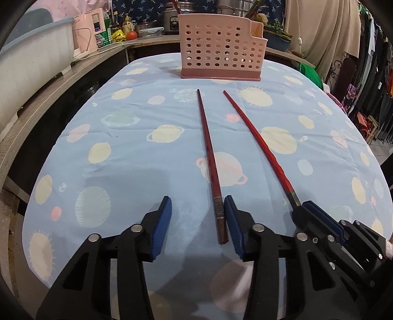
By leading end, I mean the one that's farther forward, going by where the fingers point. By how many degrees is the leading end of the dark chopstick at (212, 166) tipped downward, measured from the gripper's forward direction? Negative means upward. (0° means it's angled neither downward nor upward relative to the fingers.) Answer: -37
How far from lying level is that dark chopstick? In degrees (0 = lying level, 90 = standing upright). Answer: 1 degree
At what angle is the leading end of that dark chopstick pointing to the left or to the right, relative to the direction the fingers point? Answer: to the left by 5 degrees
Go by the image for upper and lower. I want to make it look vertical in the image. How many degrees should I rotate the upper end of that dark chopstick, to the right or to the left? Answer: turn it to the right by 10 degrees
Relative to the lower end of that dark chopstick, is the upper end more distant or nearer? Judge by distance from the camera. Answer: more distant
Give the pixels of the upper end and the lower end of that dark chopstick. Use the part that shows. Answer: (197, 89) and (223, 243)
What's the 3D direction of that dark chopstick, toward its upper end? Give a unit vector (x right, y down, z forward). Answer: [-0.08, -0.79, 0.61]
